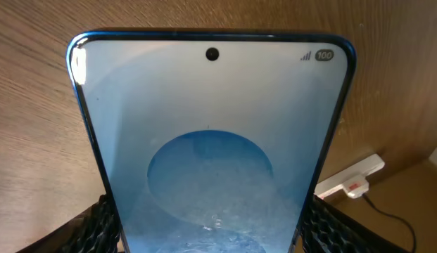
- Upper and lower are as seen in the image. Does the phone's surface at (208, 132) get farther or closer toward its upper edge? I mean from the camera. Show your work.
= Normal (right, down, forward): x=0.03, y=0.50, z=-0.87
Result: Closer.
